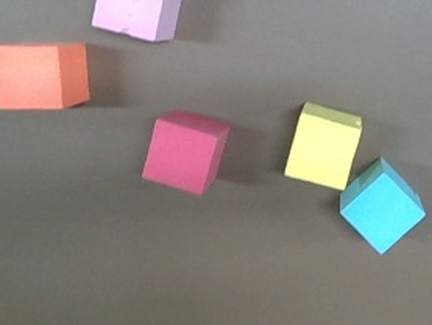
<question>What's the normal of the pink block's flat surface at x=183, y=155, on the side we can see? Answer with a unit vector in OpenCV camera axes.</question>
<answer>x=-0.24, y=0.24, z=-0.94</answer>
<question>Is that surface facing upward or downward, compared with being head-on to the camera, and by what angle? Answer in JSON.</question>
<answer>{"direction": "down", "degrees": 14}</answer>
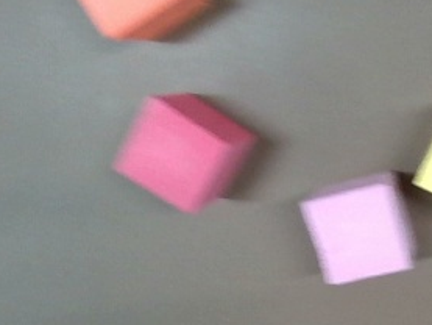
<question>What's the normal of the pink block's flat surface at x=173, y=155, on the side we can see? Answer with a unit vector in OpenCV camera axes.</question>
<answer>x=-0.35, y=0.16, z=-0.92</answer>
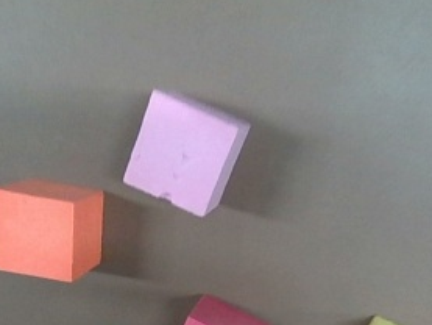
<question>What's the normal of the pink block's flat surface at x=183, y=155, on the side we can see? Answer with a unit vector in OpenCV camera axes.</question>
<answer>x=-0.20, y=0.09, z=-0.98</answer>
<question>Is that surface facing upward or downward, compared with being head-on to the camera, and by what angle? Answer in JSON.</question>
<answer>{"direction": "down", "degrees": 5}</answer>
